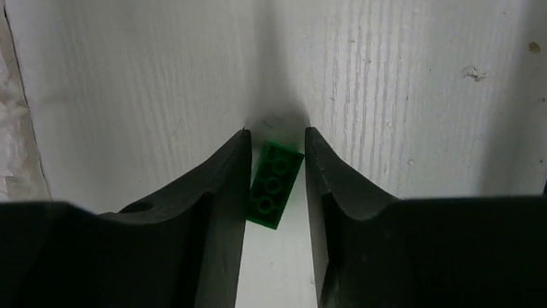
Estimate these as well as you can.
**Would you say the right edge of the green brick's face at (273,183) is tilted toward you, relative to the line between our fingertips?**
No

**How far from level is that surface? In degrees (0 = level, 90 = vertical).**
16 degrees

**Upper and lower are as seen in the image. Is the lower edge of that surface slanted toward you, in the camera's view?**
No

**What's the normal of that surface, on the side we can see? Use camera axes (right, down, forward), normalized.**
[0.10, 0.19, -0.98]

